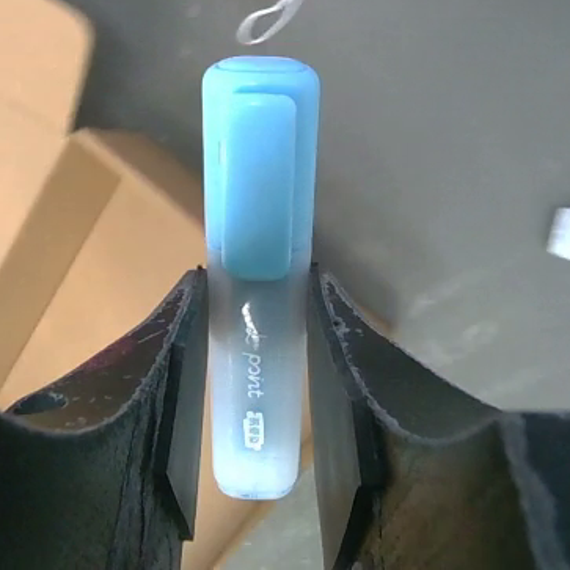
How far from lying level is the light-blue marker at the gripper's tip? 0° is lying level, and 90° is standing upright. 18 degrees
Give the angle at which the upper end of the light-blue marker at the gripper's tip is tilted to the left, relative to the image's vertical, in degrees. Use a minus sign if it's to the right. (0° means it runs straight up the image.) 0
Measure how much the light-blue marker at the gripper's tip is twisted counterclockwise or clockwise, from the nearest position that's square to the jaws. 0 degrees
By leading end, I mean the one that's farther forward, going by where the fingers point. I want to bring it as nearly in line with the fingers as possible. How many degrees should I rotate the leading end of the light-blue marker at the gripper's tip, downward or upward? turn it down by 64 degrees
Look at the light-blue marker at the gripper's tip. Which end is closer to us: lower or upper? upper
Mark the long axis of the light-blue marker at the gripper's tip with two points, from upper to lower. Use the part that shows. 259,57 and 256,498
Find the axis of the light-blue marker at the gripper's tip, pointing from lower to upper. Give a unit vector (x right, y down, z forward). x=0.02, y=-0.85, z=-0.52
